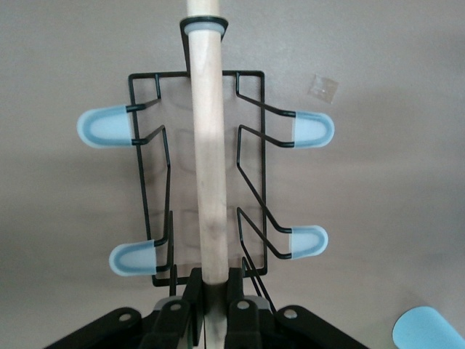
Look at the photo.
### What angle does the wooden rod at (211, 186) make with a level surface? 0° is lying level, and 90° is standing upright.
0°

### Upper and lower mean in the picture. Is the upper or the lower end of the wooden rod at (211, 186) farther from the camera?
The lower end

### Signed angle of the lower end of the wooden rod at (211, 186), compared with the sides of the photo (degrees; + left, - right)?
-2

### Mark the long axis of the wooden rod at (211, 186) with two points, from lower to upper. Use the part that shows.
(216, 348) and (207, 30)

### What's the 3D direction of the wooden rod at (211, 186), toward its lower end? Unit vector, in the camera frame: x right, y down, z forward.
(0.01, 0.97, 0.22)

